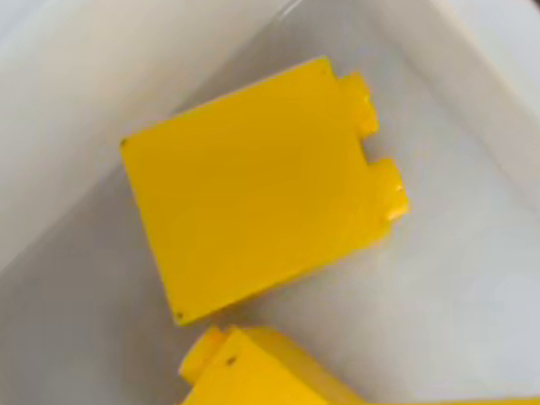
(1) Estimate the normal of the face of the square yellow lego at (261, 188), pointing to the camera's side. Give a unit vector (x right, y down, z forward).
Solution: [-0.12, -0.04, -0.99]
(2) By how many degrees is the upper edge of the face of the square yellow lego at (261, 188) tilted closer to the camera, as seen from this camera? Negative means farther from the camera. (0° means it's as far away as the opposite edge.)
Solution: -3
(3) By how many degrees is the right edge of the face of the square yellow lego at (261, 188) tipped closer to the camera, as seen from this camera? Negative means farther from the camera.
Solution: 7
